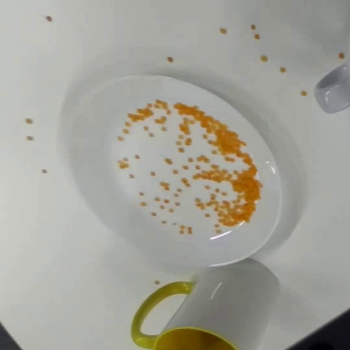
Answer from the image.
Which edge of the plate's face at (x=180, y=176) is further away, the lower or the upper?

the lower edge

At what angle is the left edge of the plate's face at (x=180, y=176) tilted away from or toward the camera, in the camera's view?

29 degrees away from the camera

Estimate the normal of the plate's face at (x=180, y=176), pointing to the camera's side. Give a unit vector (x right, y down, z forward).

x=-0.44, y=0.48, z=-0.76

